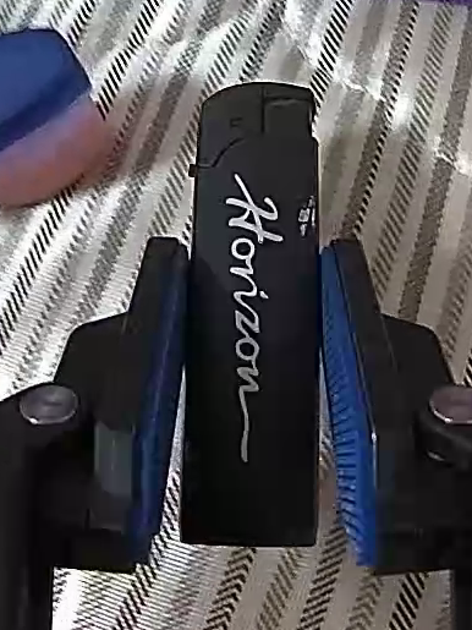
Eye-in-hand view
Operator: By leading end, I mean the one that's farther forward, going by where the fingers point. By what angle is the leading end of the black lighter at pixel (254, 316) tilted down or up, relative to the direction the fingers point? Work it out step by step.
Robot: Ends: upper (264, 84); lower (244, 545)
Axis, lower to upper (right, down, forward): x=0.05, y=-0.98, z=0.20
Fingers: x=0.02, y=-0.55, z=0.83
Result: 45° up
